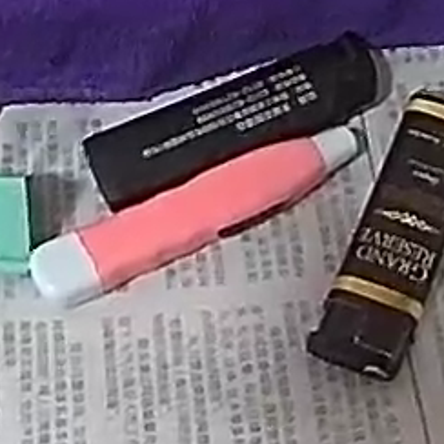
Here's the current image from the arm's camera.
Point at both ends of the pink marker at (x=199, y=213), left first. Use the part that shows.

(x=35, y=285) and (x=360, y=133)

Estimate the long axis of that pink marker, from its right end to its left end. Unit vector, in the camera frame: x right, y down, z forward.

[-0.87, 0.42, -0.24]

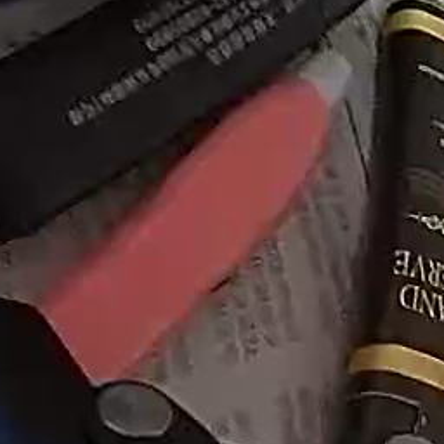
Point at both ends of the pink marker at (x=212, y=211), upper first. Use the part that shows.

(x=340, y=54) and (x=72, y=357)

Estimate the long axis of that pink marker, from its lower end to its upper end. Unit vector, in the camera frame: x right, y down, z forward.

[0.54, -0.58, 0.61]

